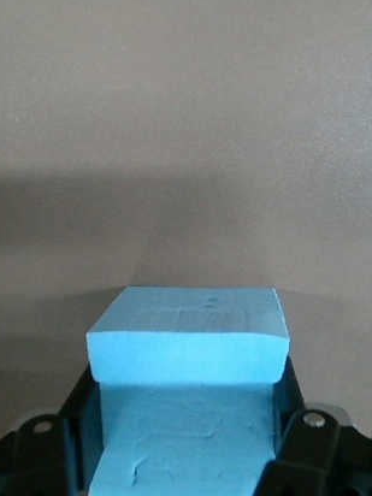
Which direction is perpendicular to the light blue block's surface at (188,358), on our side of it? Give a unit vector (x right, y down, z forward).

(-0.10, 0.21, -0.97)

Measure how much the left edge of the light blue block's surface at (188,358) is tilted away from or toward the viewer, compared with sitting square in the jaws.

2° away.

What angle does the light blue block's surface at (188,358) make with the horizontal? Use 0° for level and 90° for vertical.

3°.

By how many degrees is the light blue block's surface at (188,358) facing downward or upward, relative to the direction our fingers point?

1° down.

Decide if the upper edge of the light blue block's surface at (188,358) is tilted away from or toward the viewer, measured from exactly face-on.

Toward.

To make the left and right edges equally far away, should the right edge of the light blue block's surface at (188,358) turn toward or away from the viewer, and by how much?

Turn it 6° away from the viewer.

